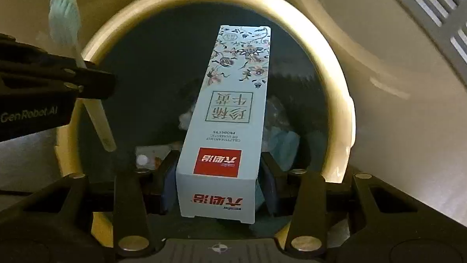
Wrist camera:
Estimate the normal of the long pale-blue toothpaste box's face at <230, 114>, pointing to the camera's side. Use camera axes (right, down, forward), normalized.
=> (-0.05, -0.63, -0.78)
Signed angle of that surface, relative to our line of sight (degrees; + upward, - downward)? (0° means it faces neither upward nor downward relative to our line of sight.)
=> 42
